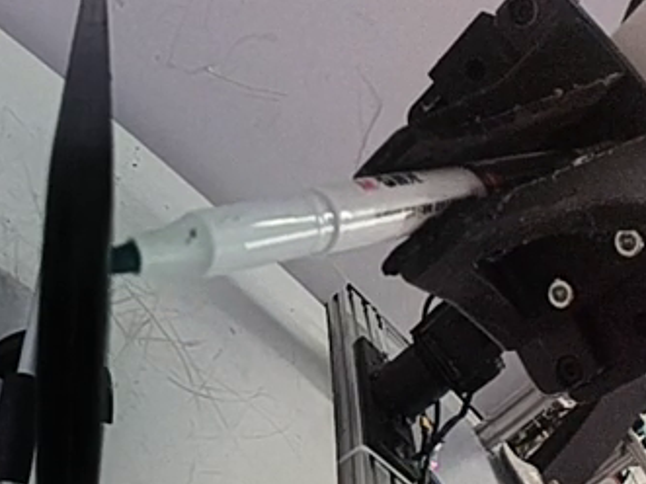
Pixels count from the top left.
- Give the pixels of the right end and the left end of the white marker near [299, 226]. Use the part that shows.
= [485, 179] and [112, 271]
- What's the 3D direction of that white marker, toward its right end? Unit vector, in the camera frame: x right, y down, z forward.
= (0.70, -0.19, 0.69)
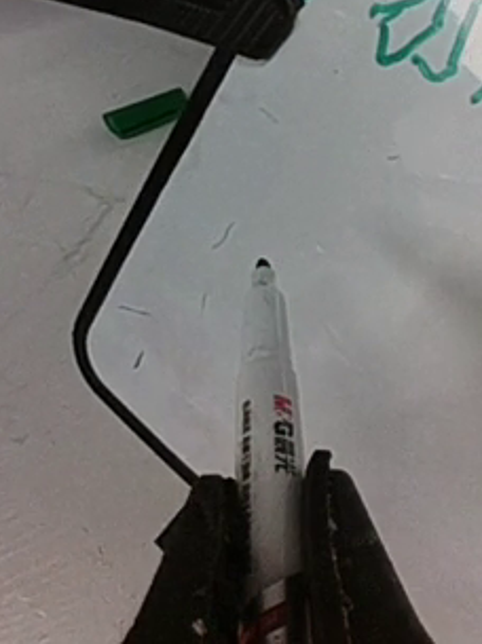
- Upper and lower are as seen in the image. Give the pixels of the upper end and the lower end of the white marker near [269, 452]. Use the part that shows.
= [262, 260] and [276, 643]
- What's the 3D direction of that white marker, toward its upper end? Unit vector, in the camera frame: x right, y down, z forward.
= (0.01, -0.54, 0.84)
